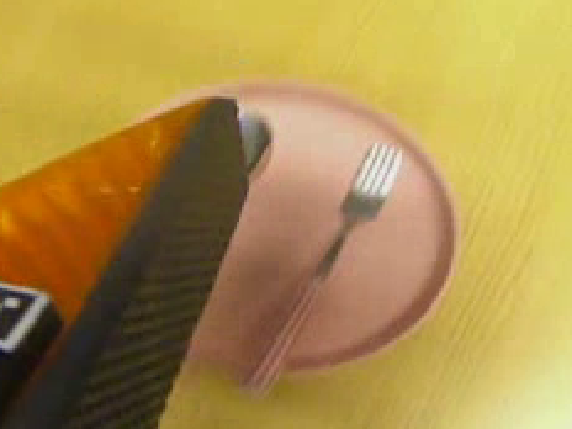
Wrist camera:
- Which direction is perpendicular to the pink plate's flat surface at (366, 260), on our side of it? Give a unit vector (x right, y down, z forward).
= x=-0.21, y=-0.30, z=-0.93
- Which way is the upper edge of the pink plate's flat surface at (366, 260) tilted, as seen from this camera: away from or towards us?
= Away
